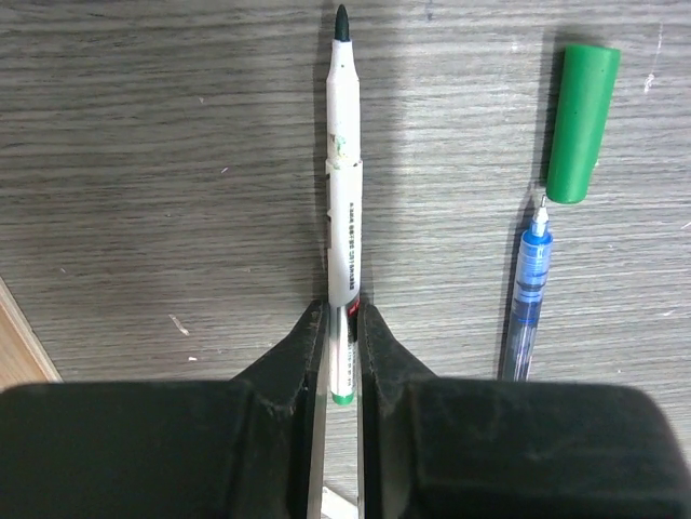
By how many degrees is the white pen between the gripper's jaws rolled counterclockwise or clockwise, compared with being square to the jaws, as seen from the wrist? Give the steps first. Ends: upper (344, 4); lower (342, 403)
Axis, lower to upper (right, down, forward): x=0.01, y=-0.85, z=-0.53
Fingers: x=0.00, y=-0.77, z=0.64
Result: 0°
